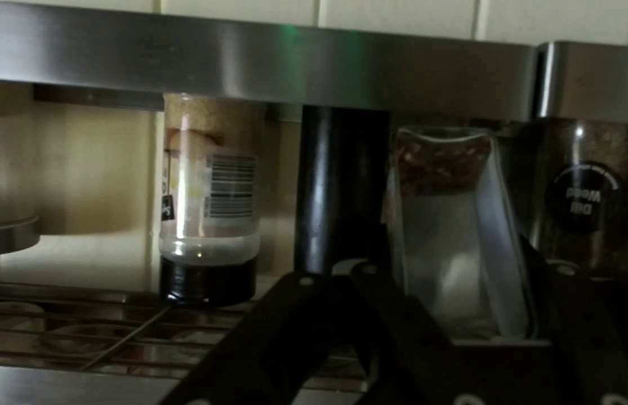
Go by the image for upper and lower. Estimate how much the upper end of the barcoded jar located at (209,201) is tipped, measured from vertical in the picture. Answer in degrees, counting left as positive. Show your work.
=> Ends: upper (208,95); lower (209,306)
Result: 0
